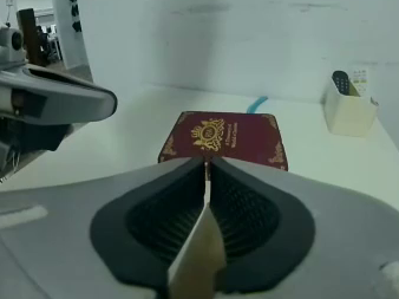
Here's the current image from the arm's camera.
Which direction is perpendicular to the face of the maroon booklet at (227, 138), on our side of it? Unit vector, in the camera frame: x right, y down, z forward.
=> (-0.08, -0.71, -0.70)
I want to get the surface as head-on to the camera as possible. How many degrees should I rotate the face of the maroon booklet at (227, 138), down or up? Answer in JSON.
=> {"turn": "down", "degrees": 48}
